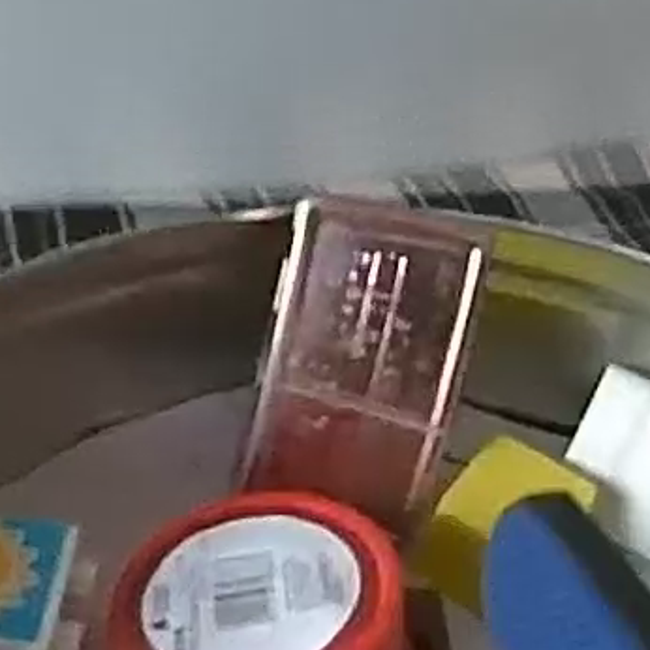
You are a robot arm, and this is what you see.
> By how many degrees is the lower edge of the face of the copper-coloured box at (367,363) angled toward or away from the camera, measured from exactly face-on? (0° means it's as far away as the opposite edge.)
7° away from the camera
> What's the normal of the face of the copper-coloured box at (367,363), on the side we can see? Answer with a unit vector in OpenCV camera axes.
x=-0.05, y=0.10, z=-0.99
